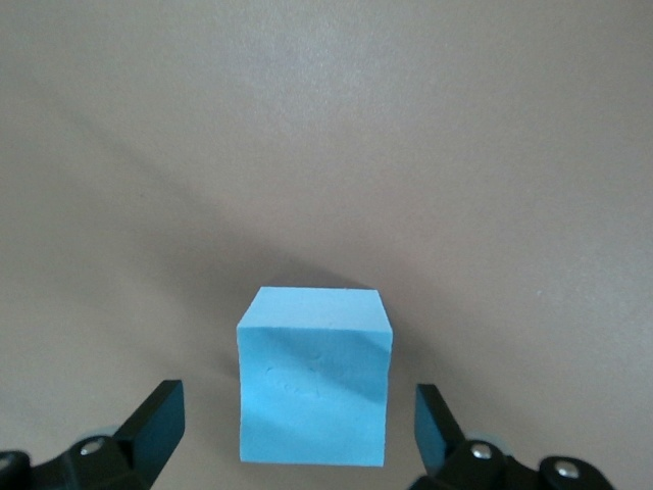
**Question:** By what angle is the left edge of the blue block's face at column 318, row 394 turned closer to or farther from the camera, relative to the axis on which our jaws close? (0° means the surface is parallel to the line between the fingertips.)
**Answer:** 0°.

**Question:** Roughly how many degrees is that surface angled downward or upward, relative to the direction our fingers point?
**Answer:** Downward by 1°.

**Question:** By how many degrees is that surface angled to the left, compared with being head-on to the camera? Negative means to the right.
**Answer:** 1

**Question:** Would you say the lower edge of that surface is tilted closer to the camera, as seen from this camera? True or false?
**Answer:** False.

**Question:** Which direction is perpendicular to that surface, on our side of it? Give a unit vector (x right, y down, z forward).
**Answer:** (0.00, 0.13, -0.99)

